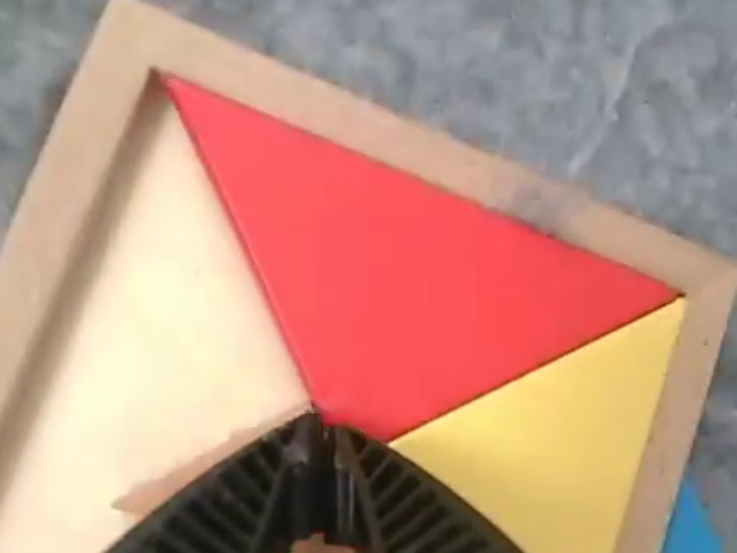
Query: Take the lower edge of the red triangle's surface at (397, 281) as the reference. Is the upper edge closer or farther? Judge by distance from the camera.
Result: farther
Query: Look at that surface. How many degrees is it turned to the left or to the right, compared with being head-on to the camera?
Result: 13° to the right
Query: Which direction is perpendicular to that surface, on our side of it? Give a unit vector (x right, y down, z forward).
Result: [0.19, -0.15, -0.97]
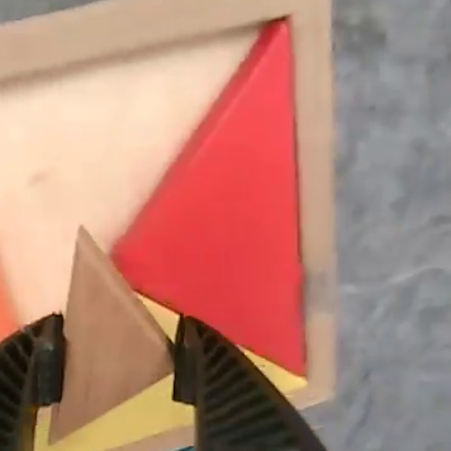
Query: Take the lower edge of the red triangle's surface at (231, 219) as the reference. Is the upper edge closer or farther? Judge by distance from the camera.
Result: closer
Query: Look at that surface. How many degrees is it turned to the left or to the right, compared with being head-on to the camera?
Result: 25° to the right
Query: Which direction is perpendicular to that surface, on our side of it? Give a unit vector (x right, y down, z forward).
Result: [0.39, 0.35, -0.85]
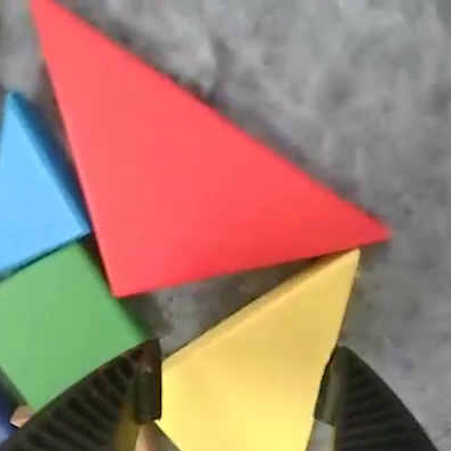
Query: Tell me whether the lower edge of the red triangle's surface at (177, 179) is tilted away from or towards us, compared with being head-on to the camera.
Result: away from us
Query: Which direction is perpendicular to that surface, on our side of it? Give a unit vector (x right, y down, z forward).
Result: [0.07, 0.24, -0.97]
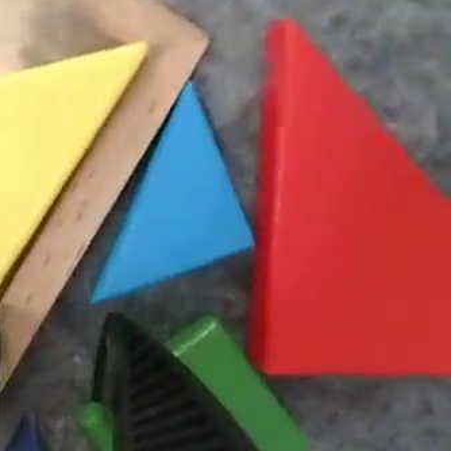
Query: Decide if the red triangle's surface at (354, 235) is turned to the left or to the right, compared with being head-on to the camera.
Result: to the right
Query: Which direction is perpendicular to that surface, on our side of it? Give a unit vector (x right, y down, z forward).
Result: [0.32, 0.15, -0.94]
